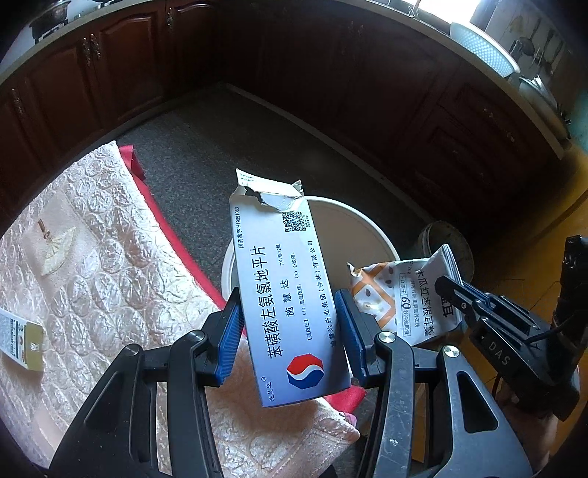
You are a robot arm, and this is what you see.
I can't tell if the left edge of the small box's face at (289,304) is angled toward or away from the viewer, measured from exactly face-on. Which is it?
toward
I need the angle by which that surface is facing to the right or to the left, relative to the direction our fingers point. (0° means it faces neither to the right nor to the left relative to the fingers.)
14° right
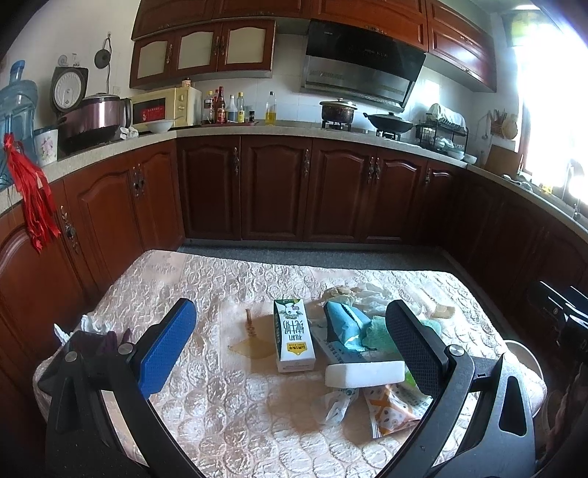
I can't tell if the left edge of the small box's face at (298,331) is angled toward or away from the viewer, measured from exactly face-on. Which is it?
toward
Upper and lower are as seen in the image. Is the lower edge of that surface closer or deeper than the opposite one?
closer
